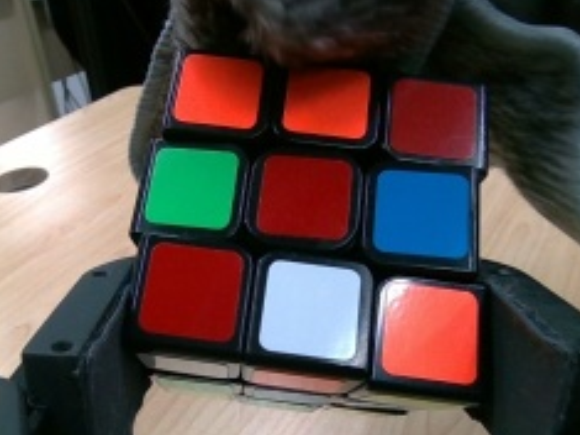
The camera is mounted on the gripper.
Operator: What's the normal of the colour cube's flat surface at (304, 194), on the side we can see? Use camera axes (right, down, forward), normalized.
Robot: x=0.04, y=-0.32, z=-0.95
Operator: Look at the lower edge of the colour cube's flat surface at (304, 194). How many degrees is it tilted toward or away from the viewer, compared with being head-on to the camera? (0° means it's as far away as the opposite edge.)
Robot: 21 degrees toward
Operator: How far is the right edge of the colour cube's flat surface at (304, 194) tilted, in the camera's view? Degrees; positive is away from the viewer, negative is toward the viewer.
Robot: 4
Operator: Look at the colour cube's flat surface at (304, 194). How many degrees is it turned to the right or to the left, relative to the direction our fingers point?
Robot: 3 degrees left
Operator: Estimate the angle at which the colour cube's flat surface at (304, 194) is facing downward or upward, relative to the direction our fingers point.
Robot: 29 degrees up
